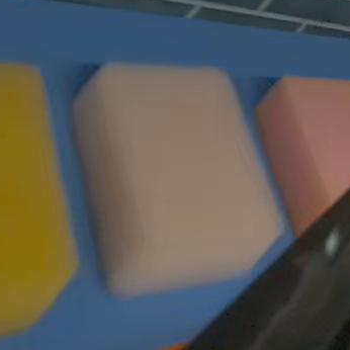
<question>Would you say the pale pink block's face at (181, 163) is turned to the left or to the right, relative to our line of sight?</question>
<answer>To the right</answer>
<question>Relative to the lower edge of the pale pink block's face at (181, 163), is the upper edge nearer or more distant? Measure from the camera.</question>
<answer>More distant</answer>
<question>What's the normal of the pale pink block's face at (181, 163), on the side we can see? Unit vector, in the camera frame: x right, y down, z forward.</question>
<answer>(0.45, -0.62, -0.65)</answer>
